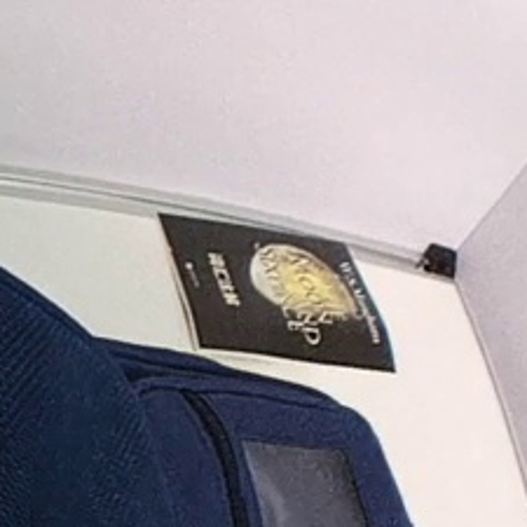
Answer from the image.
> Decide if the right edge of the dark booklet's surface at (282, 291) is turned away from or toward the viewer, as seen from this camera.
away from the viewer
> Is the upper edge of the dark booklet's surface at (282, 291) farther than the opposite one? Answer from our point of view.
yes
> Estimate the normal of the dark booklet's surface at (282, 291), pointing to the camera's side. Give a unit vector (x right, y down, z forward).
x=0.44, y=-0.68, z=-0.58
